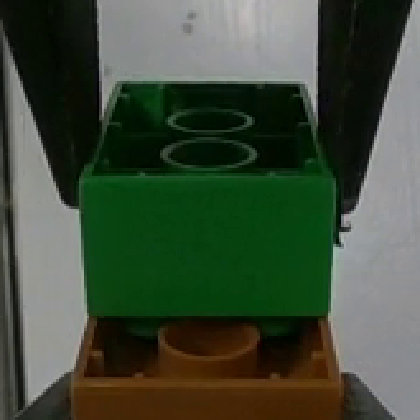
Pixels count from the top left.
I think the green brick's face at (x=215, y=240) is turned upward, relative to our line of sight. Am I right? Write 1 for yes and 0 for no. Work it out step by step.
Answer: Normal (right, down, forward): [-0.01, 0.31, -0.95]
Result: 0
